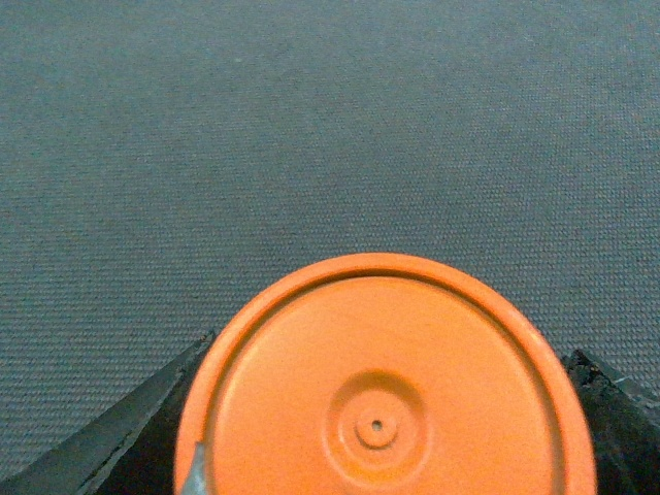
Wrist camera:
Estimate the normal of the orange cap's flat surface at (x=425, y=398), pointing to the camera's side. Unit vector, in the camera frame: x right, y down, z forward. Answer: x=0.02, y=-0.39, z=-0.92
